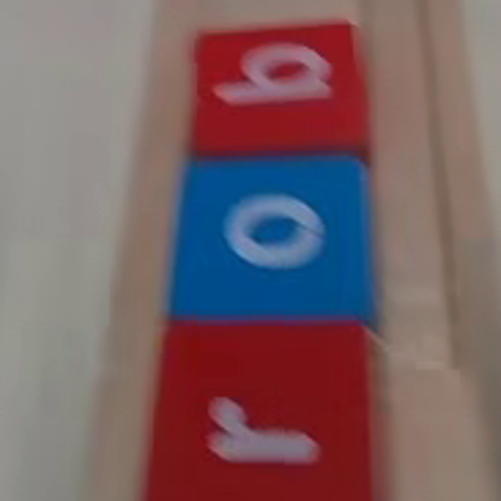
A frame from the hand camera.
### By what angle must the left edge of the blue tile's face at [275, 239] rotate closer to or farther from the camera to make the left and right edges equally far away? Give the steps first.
Normal (right, down, forward): x=-0.09, y=-0.59, z=-0.80
Result: turn it closer to the camera by 5 deg

